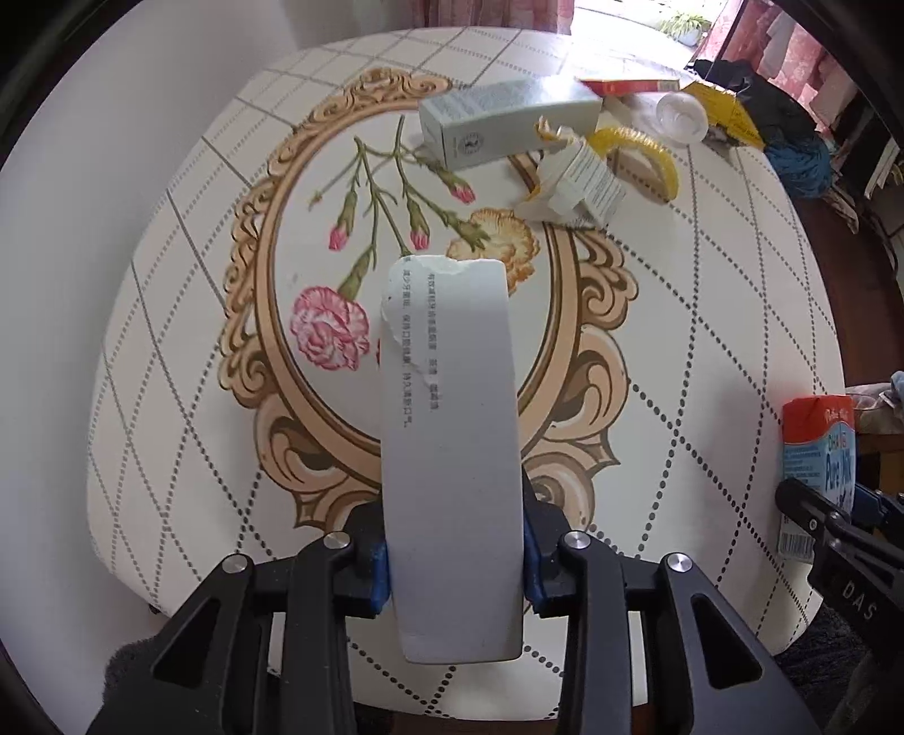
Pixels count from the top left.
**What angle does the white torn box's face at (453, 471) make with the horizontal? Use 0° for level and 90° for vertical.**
4 deg.

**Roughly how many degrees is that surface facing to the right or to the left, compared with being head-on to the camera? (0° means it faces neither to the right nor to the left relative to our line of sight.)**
0 deg.

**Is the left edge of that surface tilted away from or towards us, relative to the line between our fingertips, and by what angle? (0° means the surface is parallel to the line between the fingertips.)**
0 deg.

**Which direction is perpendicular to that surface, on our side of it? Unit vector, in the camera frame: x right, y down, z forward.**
(0.00, -0.22, -0.98)

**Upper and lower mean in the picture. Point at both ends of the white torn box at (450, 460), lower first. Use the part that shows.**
(461, 665) and (441, 253)

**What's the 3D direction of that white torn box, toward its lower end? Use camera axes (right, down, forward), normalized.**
(0.04, 0.97, -0.22)

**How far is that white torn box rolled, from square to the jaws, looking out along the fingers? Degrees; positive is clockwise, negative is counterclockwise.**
-3

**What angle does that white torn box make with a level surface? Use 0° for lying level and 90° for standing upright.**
2 deg.

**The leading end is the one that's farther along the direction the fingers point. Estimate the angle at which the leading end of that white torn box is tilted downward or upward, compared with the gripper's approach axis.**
64 deg up.

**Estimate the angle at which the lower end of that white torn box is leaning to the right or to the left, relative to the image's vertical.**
3 deg right.

